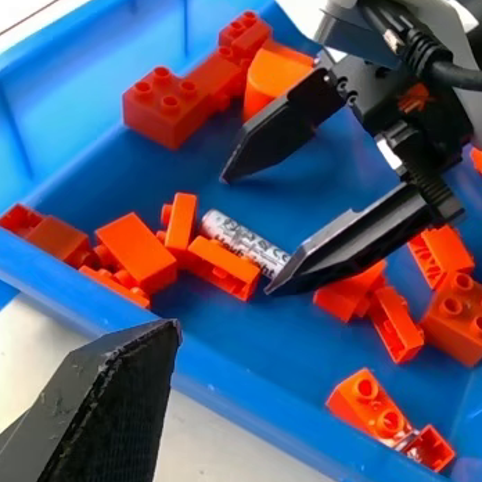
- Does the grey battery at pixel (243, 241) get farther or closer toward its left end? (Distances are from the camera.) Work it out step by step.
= Ends: left (202, 217); right (284, 266)
Axis, right to left (right, down, forward): (-0.83, -0.50, 0.24)
Result: farther
